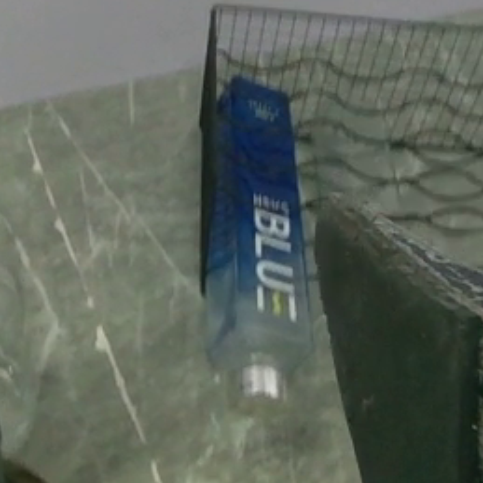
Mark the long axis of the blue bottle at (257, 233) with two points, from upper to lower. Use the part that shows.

(253, 76) and (261, 399)

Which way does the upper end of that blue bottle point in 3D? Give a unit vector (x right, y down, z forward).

[0.00, -0.78, 0.63]

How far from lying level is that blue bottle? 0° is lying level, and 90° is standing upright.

0°

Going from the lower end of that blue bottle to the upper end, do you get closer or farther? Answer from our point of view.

farther

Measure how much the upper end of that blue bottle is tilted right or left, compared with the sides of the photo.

left by 1°

